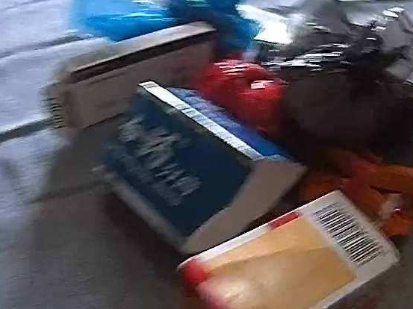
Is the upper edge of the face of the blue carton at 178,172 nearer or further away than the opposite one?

Further away.

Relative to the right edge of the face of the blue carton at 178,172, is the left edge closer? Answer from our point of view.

Nope.

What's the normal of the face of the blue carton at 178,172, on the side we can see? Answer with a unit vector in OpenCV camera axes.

(-0.42, -0.32, -0.85)

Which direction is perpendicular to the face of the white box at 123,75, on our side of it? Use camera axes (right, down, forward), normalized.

(0.48, 0.46, -0.75)

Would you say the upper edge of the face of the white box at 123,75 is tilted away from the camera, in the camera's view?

Nope.

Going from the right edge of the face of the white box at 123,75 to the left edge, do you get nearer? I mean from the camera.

Yep.

